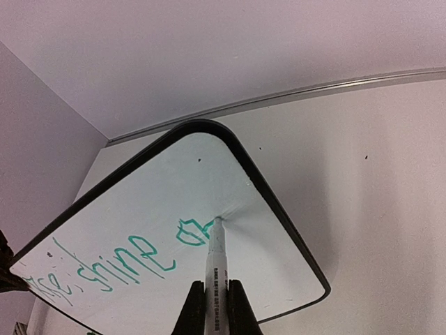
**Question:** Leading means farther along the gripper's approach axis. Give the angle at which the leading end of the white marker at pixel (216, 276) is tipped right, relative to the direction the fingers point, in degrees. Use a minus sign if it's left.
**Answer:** 1

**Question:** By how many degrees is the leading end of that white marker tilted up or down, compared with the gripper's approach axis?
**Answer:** down by 11 deg

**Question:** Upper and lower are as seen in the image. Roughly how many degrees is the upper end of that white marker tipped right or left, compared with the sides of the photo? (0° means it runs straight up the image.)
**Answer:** right by 1 deg

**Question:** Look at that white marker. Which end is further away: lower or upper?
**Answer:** upper

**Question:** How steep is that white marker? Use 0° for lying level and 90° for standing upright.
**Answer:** 30 deg

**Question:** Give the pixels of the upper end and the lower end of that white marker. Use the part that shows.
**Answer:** (217, 217) and (215, 334)

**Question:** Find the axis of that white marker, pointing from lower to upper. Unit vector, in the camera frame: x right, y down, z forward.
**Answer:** x=-0.01, y=-0.27, z=0.96

